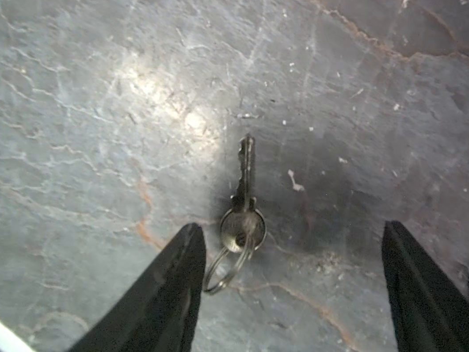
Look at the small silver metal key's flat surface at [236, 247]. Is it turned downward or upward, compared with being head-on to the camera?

Downward

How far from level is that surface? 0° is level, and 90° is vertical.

3°

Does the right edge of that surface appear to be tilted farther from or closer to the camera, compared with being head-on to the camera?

Closer to the camera

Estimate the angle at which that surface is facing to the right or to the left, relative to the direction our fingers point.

1° to the left

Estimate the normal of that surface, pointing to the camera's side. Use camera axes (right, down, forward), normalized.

(-0.19, 0.42, -0.89)

